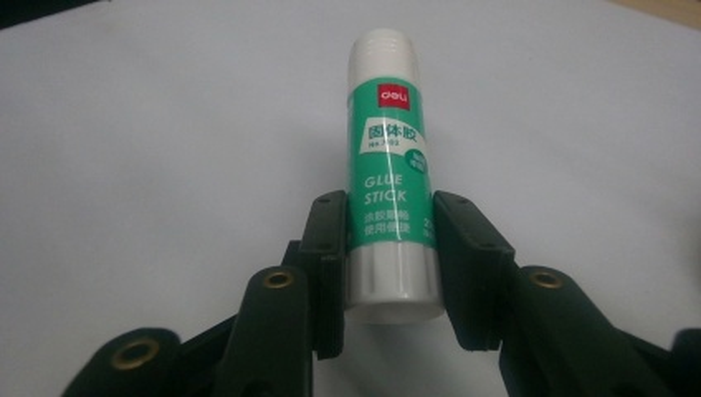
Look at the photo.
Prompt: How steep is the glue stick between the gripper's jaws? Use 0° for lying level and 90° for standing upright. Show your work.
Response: Ends: upper column 380, row 29; lower column 394, row 323
Axis, lower to upper (right, down, forward): (0.01, -0.89, 0.46)
Up: (-0.01, -0.60, -0.80)
Result: 9 degrees

